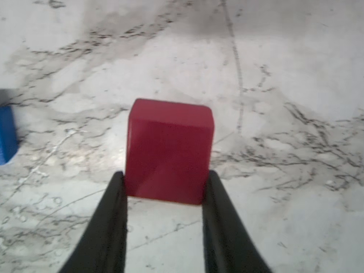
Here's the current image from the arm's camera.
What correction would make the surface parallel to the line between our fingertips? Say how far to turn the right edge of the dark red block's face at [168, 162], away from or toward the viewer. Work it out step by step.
Normal (right, down, forward): x=0.03, y=0.52, z=-0.85
Line between the fingertips: x=1.00, y=-0.02, z=0.06
Result: turn it 2 degrees away from the viewer

